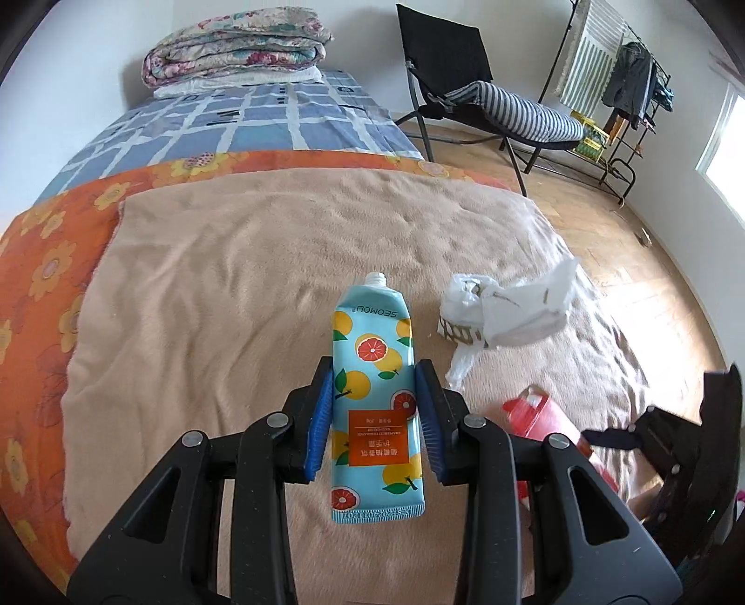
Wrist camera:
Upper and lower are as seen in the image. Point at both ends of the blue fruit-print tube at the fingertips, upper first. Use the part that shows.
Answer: (371, 272) and (380, 523)
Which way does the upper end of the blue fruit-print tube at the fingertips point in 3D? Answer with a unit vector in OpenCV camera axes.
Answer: x=-0.03, y=-0.91, z=0.41
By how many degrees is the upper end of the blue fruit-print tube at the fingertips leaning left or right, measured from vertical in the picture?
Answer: left by 2°
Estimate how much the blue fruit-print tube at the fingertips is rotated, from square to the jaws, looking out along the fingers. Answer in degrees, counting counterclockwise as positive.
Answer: 2
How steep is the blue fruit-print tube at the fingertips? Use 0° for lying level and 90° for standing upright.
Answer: 10°
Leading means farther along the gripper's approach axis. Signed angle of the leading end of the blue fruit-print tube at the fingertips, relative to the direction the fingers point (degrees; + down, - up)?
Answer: -49
